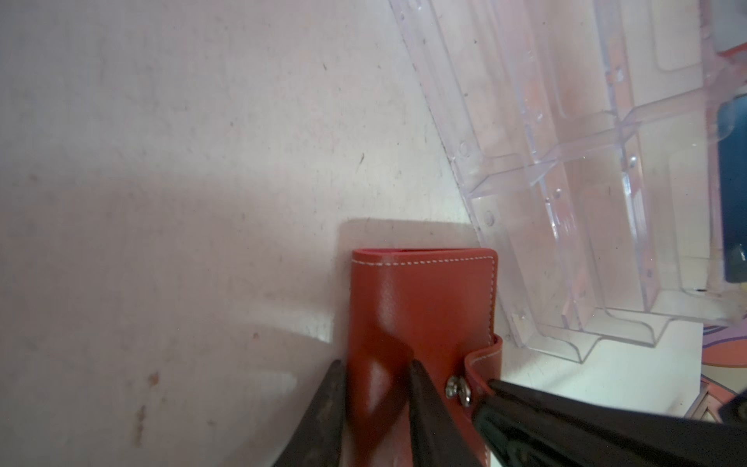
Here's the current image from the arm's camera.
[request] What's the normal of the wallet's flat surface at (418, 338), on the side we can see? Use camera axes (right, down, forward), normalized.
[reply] (0.48, 0.08, -0.88)
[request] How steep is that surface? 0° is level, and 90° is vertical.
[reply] 2 deg
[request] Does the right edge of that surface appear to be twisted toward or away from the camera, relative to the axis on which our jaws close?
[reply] Away
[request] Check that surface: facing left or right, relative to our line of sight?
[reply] Right
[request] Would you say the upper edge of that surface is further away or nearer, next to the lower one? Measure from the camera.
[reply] Nearer
